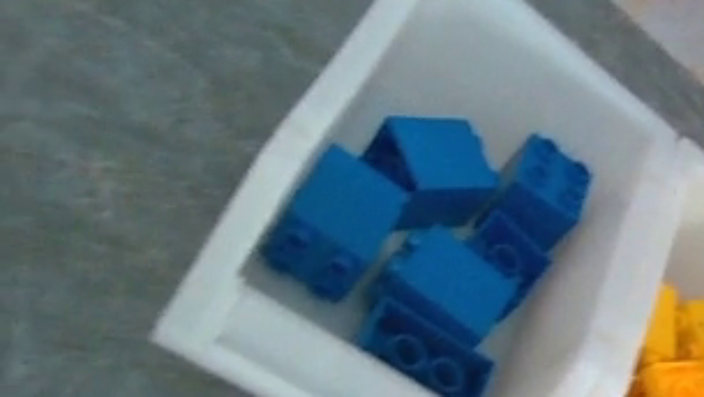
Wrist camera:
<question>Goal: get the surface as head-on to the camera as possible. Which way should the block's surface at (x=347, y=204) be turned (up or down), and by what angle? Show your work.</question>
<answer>Normal (right, down, forward): (0.34, -0.53, -0.78)
Result: Turn it 34° down</answer>
